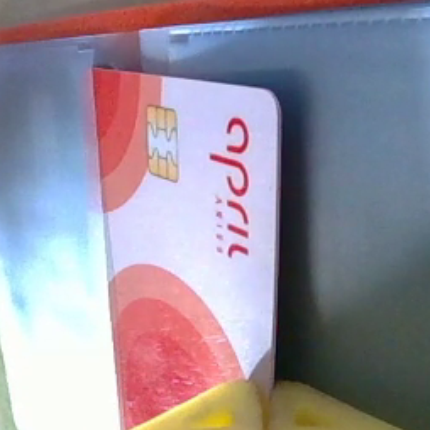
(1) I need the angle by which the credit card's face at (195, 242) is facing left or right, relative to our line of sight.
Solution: Left by 54°.
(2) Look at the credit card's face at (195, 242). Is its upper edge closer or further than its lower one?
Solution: Closer.
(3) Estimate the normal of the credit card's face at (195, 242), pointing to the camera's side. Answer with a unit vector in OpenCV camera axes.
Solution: x=-0.77, y=0.19, z=-0.61
